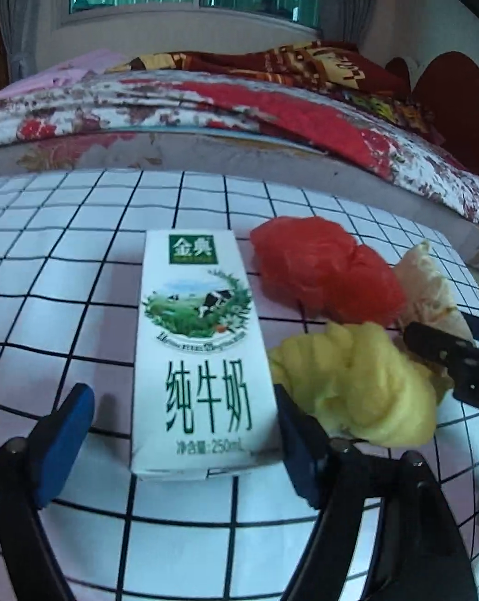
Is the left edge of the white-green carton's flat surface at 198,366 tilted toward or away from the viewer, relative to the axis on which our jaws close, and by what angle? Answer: 1° away from the viewer
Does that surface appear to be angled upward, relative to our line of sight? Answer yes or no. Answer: yes
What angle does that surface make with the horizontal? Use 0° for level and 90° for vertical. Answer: 2°
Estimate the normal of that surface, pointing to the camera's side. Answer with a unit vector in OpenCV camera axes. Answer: [0.17, -0.64, -0.75]
